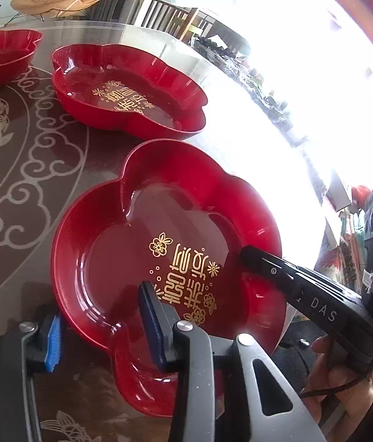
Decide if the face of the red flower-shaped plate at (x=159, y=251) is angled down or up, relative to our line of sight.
up
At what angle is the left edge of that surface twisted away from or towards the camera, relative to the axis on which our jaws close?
towards the camera by 12°
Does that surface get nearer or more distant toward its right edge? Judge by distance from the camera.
more distant
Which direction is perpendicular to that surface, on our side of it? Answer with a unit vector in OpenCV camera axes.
[0.55, -0.35, -0.76]
